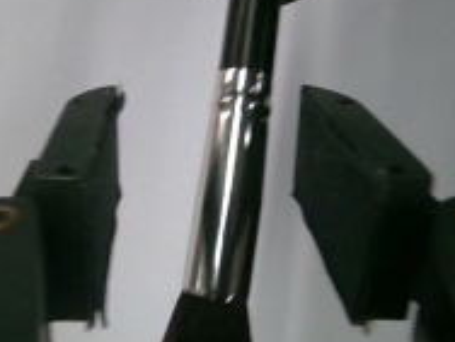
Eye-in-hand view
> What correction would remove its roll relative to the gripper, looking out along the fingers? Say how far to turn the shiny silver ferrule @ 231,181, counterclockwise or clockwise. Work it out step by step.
Ends: upper 248,69; lower 214,298
Axis, lower to upper (right, down, forward): x=0.15, y=-0.99, z=0.03
Fingers: x=-0.12, y=-0.43, z=0.90
Result: Turn it CCW by 10 degrees
